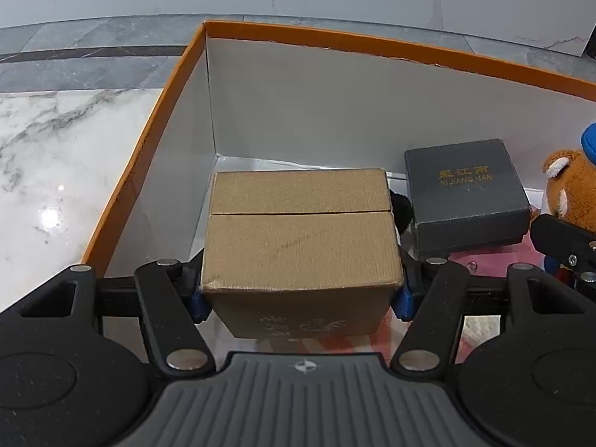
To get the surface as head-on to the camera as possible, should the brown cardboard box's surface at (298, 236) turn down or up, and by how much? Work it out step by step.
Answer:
Normal (right, down, forward): [-0.04, -0.50, -0.87]
Result: turn it 28° down
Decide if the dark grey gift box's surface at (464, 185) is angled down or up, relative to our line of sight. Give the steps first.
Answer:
Normal (right, down, forward): [-0.23, -0.62, -0.75]
Result: up
